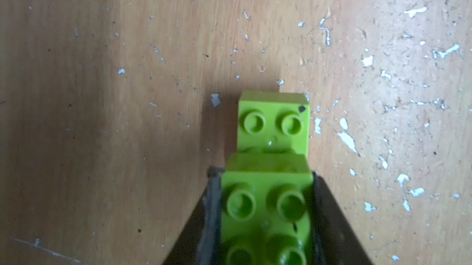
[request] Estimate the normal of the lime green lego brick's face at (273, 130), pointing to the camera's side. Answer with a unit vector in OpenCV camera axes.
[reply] [-0.06, 0.32, -0.95]
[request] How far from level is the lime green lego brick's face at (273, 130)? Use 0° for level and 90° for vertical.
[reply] 4 degrees.
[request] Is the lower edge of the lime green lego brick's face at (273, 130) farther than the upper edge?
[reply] Yes.
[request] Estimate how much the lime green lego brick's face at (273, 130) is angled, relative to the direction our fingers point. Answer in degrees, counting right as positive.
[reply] 3
